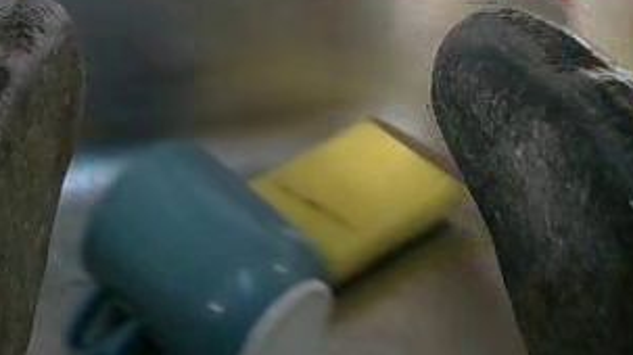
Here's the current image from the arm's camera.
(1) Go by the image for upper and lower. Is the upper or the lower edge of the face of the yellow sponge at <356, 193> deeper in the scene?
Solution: The upper edge
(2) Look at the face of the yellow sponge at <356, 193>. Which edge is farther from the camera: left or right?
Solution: The right edge
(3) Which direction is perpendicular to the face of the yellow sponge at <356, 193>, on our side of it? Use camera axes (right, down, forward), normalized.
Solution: [0.11, -0.69, -0.71]
